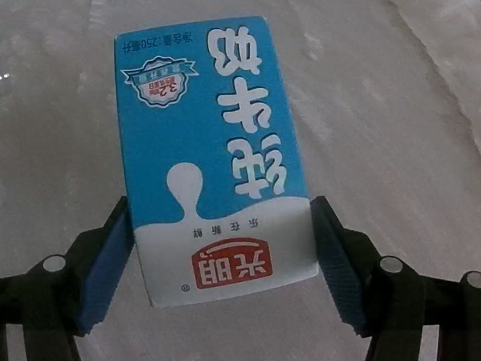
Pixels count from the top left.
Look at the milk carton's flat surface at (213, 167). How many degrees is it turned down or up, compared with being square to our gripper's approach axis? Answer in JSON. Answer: {"direction": "up", "degrees": 31}
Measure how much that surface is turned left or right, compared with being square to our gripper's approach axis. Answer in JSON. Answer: {"direction": "right", "degrees": 3}
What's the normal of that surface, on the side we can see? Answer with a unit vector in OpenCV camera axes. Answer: [0.11, -0.09, -0.99]
